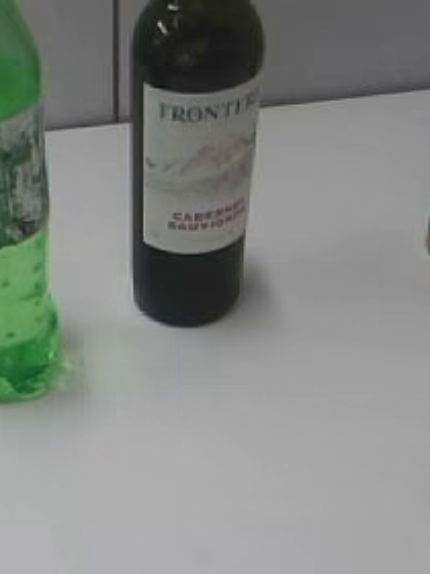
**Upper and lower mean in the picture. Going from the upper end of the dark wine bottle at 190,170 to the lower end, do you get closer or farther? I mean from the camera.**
Farther

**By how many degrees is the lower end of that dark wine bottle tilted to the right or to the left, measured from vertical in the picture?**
Left by 2 degrees

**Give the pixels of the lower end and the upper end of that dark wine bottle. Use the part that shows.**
185,324 and 195,0

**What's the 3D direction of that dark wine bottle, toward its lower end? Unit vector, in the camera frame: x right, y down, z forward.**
[-0.03, 0.75, 0.66]

